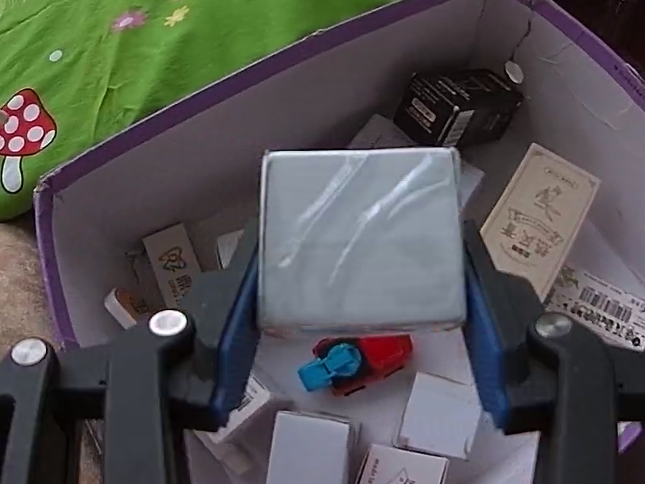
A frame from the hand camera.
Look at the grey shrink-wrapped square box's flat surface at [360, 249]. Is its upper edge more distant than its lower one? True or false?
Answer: True
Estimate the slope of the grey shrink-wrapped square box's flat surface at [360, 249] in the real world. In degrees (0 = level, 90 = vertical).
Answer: 8 degrees
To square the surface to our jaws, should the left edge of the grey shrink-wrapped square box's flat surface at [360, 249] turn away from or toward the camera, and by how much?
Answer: Turn it 2 degrees toward the camera
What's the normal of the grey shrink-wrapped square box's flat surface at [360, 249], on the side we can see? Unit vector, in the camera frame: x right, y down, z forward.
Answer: [-0.10, -0.23, -0.97]
